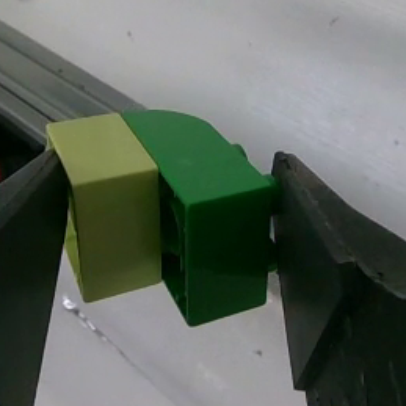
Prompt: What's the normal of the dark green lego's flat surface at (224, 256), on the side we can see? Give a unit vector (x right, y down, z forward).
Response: x=0.33, y=0.54, z=-0.77

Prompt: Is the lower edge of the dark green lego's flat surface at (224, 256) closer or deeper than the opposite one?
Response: Deeper.

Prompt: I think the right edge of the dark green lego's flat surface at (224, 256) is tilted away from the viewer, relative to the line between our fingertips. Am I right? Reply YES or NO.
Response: YES

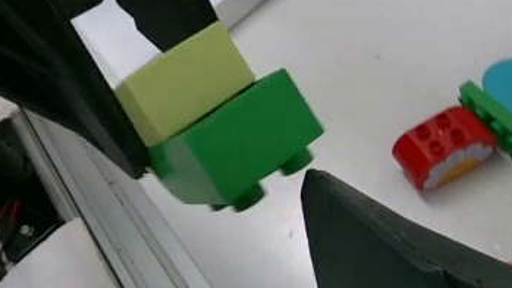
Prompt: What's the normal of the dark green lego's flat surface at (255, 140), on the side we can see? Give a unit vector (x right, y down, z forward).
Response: x=0.30, y=-0.13, z=-0.94

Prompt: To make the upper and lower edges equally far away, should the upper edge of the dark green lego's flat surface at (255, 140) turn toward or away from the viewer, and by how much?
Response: Turn it 9° toward the viewer.

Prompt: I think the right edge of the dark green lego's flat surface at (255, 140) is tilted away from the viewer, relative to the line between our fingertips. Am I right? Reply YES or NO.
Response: YES

